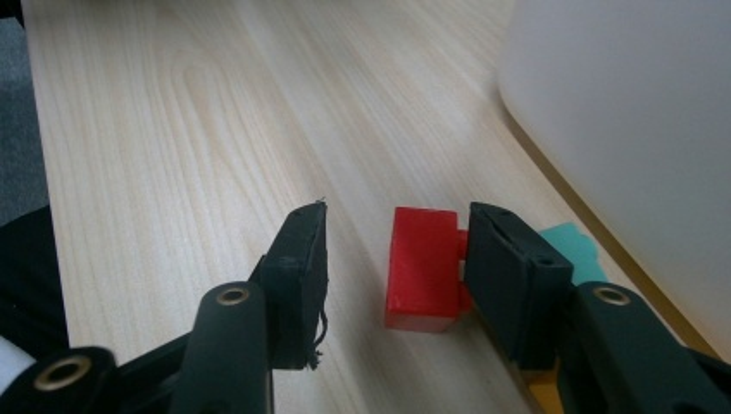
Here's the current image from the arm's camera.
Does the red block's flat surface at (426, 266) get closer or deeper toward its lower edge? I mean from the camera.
Closer.
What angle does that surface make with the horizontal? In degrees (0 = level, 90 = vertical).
1°.
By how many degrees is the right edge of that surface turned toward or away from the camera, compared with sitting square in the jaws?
2° toward.
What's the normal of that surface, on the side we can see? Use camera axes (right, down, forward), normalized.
(-0.02, -0.46, -0.89)
